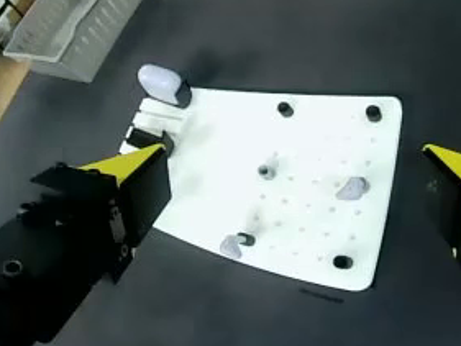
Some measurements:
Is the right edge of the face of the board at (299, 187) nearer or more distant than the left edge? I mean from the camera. nearer
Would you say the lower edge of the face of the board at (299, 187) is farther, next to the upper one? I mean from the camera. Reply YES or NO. NO
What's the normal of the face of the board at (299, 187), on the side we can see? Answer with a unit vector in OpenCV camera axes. [-0.51, -0.32, -0.80]
